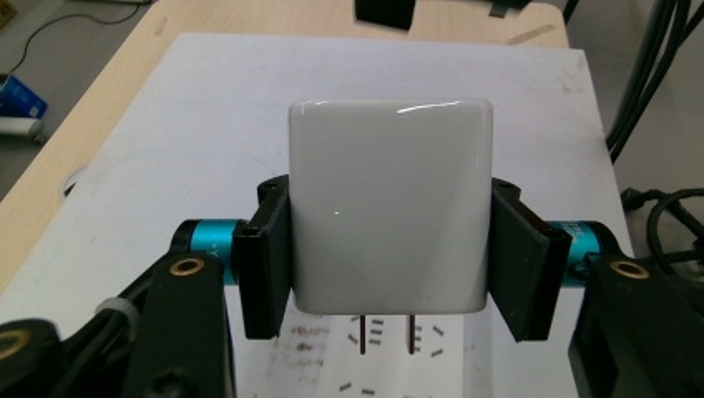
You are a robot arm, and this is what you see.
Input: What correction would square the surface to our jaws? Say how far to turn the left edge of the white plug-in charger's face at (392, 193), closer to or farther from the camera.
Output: Turn it farther from the camera by 1°
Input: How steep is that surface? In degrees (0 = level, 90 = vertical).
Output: 39°
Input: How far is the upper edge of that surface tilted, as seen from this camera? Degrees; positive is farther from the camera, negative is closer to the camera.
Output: -6
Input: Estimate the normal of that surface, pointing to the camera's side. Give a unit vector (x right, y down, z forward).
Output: [0.02, 0.11, -0.99]
